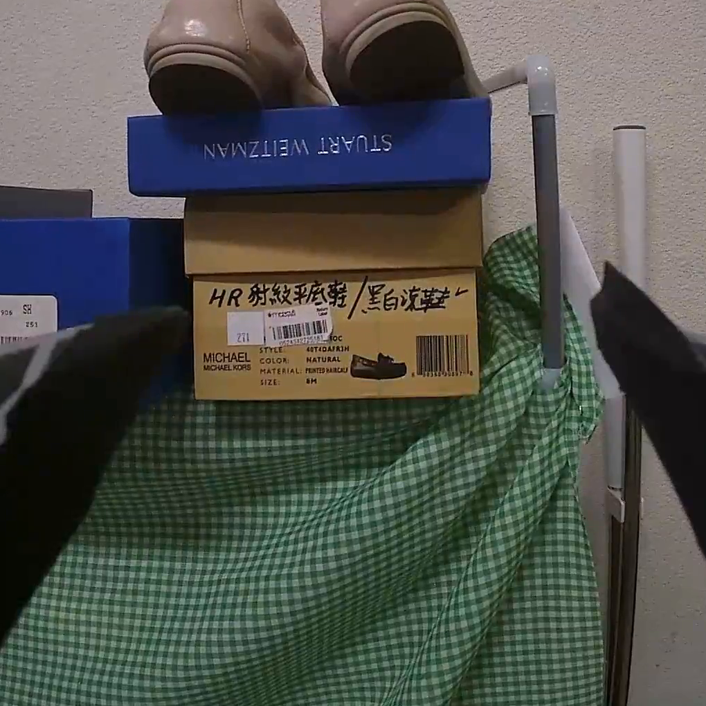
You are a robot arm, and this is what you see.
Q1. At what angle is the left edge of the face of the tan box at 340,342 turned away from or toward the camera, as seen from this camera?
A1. away from the camera by 5°

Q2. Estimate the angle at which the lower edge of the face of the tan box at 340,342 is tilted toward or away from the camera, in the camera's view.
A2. away from the camera by 12°

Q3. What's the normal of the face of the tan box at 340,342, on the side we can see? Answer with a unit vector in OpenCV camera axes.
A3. [-0.07, 0.23, -0.97]

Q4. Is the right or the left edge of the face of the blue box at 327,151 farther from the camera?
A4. the left edge

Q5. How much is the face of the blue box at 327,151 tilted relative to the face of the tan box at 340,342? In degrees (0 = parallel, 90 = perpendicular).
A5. 9°

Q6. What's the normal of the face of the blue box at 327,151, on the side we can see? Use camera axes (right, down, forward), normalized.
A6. [-0.17, 0.34, -0.92]

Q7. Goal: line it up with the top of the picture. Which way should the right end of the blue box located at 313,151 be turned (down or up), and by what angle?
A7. turn it down by 3°

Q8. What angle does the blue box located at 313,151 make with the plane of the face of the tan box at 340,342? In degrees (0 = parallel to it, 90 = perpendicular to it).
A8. 6°

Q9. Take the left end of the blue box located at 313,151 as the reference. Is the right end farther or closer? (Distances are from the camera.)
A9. closer

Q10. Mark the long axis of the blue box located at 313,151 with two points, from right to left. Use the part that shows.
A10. 492,141 and 127,160

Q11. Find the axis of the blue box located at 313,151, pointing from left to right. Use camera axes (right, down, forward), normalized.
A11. [0.98, 0.00, -0.18]

